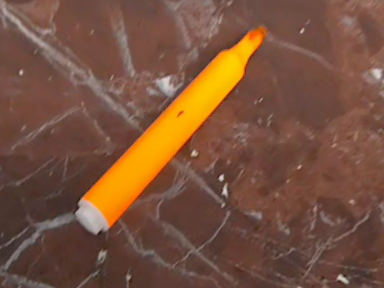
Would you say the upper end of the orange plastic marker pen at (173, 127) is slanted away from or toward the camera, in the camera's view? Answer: away from the camera
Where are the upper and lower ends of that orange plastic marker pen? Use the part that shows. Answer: (263, 27) and (83, 226)
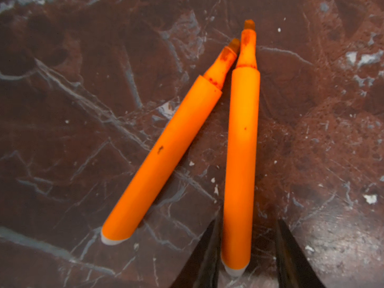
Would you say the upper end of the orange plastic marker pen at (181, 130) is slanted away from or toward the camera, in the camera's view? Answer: toward the camera
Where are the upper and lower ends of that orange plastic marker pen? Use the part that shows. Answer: (239, 40) and (108, 245)
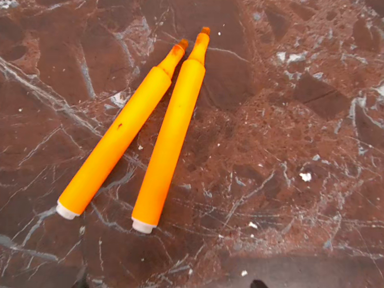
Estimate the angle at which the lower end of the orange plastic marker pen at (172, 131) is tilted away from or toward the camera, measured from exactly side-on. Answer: 13 degrees toward the camera
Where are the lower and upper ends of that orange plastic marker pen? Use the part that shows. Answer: (139, 231) and (207, 27)
